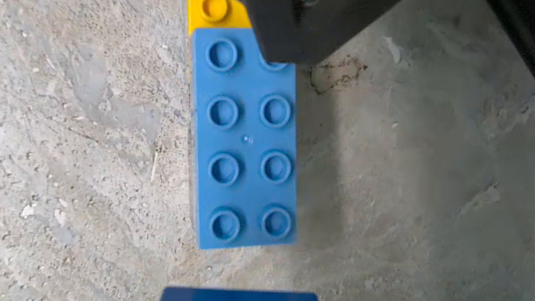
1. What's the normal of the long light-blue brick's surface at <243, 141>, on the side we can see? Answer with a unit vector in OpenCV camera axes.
(0.18, 0.11, -0.98)
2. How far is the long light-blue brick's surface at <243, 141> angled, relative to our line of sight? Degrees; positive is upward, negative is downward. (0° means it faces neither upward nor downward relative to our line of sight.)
-5
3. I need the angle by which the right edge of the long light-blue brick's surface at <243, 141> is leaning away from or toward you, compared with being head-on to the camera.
Away from me by 8°
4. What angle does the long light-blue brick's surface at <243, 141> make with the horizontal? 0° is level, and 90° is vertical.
4°
